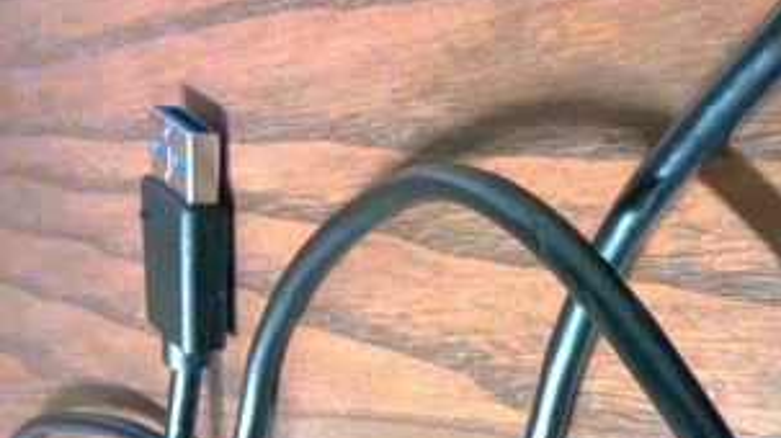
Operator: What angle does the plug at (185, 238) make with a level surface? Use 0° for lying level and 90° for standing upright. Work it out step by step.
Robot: Ends: upper (179, 109); lower (190, 361)
Axis, lower to upper (right, down, forward): (0.10, -0.94, -0.32)
Up: (-0.82, 0.14, -0.55)
Result: 2°.
